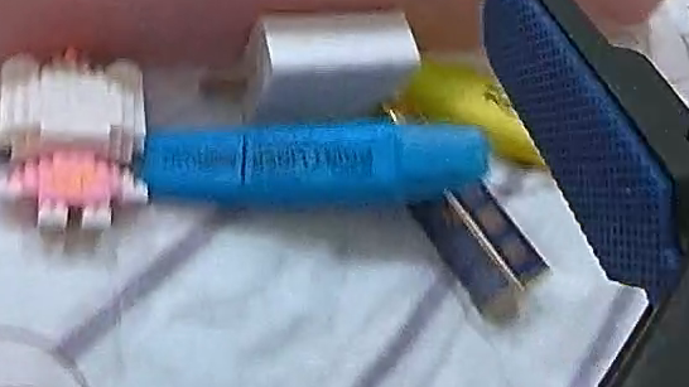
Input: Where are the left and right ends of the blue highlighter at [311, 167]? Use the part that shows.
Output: [134, 163] and [487, 157]
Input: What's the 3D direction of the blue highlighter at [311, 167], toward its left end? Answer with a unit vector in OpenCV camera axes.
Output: [-1.00, 0.00, -0.04]
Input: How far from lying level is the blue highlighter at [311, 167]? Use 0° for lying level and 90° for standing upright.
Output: 15°
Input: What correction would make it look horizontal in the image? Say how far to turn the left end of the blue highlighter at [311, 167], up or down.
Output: turn it 1° up
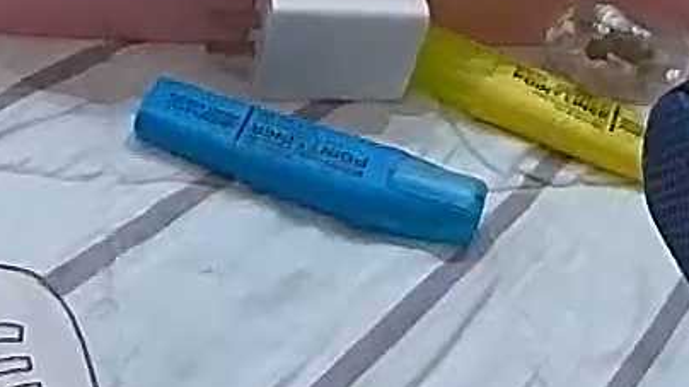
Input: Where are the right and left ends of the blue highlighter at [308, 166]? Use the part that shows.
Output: [481, 225] and [137, 100]
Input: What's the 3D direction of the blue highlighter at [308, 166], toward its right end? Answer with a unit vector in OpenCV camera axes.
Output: [0.93, 0.35, -0.06]
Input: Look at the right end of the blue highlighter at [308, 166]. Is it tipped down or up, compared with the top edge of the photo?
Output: down
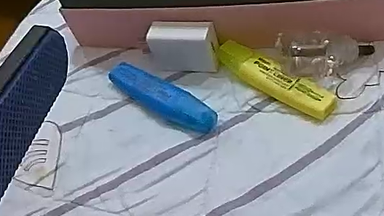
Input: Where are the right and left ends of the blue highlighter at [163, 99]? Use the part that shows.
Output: [216, 128] and [110, 68]
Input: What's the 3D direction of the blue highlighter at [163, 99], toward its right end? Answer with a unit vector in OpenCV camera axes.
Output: [0.72, 0.38, -0.58]
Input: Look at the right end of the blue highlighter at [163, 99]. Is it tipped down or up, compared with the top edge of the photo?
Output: down
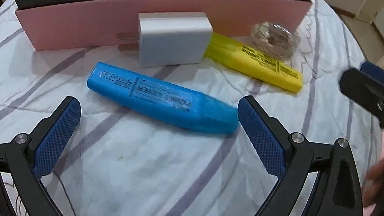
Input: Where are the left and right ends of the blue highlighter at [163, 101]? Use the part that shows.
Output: [90, 72] and [237, 124]
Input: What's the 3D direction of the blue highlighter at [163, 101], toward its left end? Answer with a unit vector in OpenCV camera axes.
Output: [-0.94, -0.32, -0.09]
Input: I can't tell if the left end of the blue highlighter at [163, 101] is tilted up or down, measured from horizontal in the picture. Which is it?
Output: up
